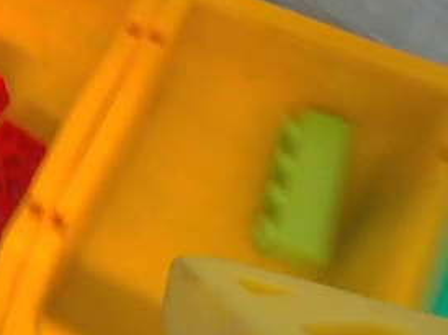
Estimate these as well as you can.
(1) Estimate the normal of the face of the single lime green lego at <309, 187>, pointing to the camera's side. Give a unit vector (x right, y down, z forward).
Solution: [0.12, -0.30, -0.95]
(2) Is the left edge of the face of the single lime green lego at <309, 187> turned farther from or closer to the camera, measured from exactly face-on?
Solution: closer to the camera
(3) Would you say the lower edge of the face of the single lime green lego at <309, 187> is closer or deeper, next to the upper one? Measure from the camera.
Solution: closer
